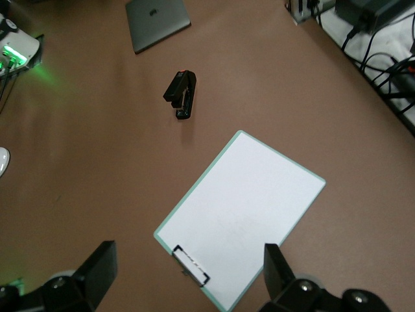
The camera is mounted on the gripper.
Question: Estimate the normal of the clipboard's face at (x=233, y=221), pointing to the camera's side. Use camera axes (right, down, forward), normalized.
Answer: (-0.33, -0.41, -0.85)

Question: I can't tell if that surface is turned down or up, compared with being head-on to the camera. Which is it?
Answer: up

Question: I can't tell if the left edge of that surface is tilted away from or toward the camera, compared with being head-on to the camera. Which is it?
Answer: away

